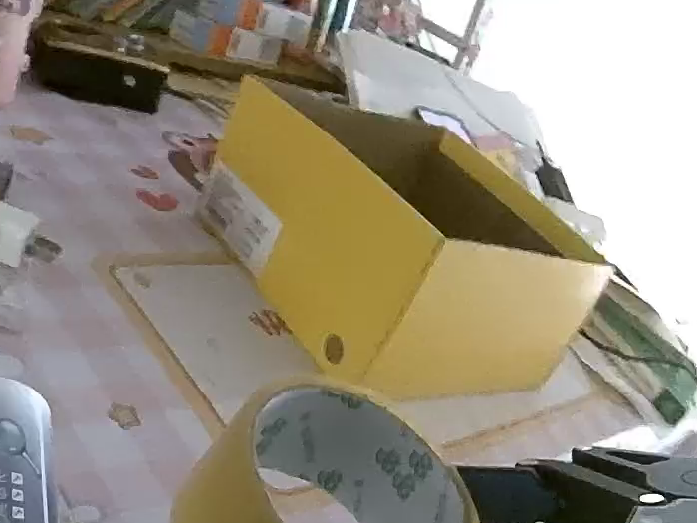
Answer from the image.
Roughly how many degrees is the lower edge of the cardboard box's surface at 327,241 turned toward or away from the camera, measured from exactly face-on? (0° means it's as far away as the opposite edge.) Toward by 6°
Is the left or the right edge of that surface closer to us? Right
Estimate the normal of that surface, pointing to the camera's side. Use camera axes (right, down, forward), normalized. x=-0.70, y=-0.06, z=-0.71
